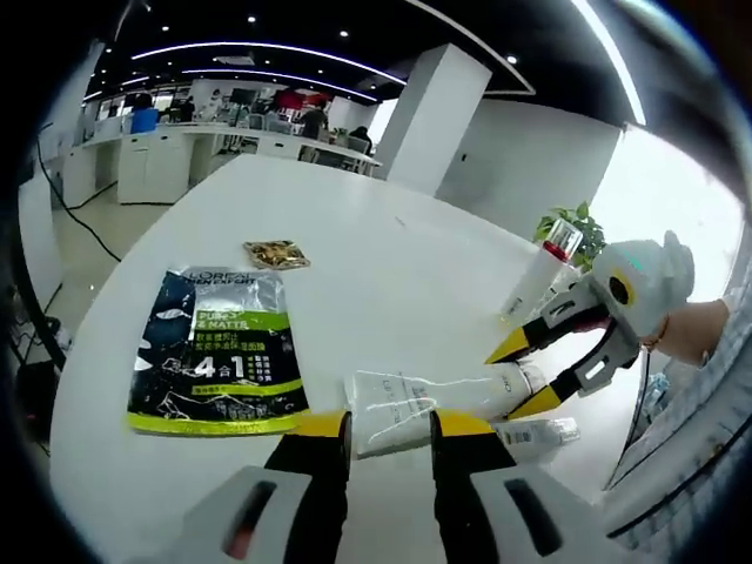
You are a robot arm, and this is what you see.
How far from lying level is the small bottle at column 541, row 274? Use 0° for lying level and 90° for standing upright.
85°.
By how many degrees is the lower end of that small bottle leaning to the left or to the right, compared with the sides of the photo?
To the left by 35°.
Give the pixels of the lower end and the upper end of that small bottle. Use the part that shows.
column 505, row 322 and column 572, row 225
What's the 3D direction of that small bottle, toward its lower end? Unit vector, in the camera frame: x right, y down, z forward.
(-0.40, 0.80, 0.45)
